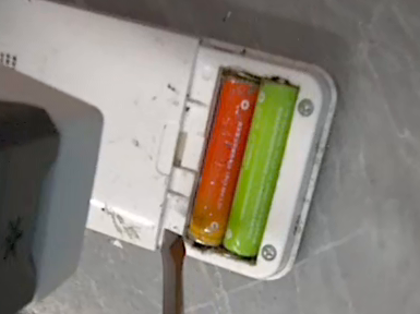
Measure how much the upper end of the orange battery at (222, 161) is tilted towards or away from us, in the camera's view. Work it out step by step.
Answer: Ends: upper (242, 75); lower (202, 245)
Axis, lower to upper (right, down, forward): [0.24, -0.97, -0.08]
Result: towards us by 5°
